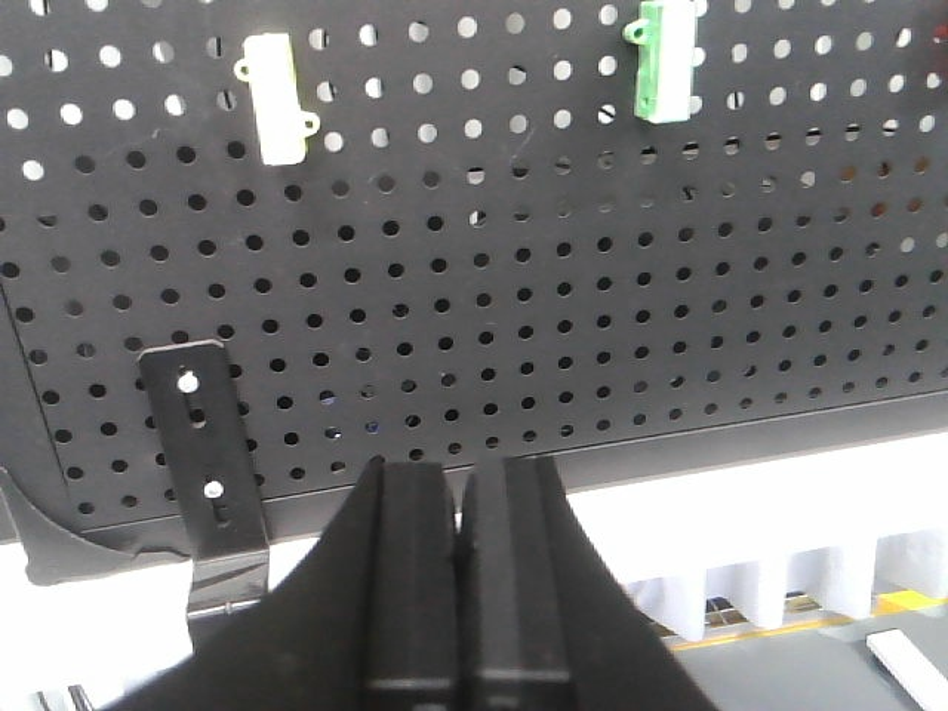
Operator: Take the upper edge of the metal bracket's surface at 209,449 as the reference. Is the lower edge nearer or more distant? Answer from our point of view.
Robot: More distant.
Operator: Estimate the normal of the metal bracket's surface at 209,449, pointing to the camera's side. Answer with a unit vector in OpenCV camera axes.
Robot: (0.19, 0.38, -0.90)
